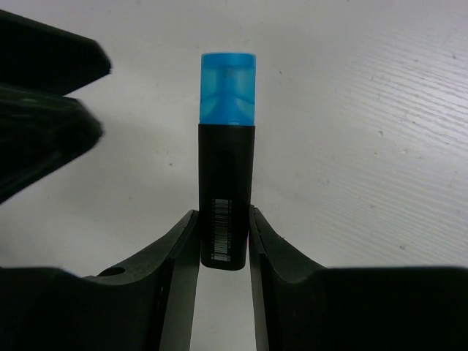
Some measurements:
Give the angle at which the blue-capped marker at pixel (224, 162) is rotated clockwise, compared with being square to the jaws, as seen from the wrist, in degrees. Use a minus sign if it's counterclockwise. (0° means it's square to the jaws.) 2
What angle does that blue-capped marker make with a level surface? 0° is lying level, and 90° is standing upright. 6°
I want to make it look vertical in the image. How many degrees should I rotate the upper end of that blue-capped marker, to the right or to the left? 0°
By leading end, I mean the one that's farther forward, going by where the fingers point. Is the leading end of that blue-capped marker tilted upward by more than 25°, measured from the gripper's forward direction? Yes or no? yes
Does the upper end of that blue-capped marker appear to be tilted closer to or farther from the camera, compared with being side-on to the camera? closer to the camera
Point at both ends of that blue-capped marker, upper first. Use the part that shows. (225, 52) and (223, 269)
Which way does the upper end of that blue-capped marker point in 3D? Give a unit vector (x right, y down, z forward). [0.01, -0.99, -0.17]
